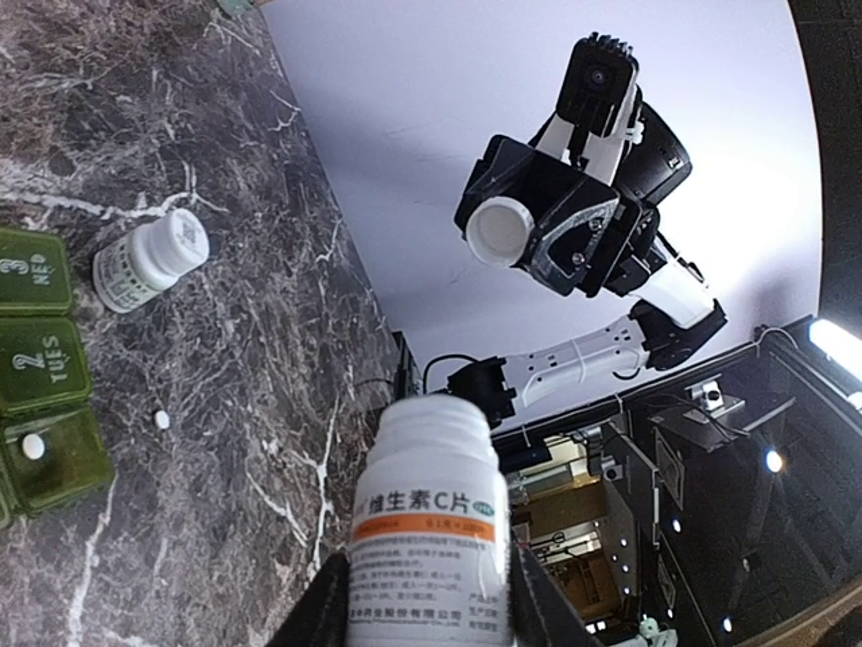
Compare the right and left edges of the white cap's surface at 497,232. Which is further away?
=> Left.
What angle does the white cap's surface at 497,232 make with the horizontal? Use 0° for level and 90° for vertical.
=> 65 deg.
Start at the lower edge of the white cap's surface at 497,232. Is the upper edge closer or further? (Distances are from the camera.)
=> Closer.
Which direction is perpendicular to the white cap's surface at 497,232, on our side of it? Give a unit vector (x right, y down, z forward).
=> (-0.42, 0.42, -0.81)
